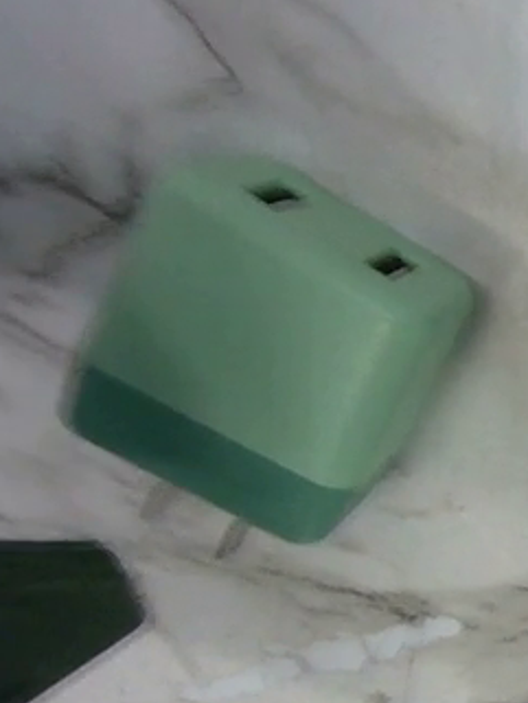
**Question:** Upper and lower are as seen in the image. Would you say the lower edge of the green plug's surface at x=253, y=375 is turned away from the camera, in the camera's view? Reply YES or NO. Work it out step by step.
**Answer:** Normal (right, down, forward): x=-0.45, y=0.26, z=-0.85
Result: YES

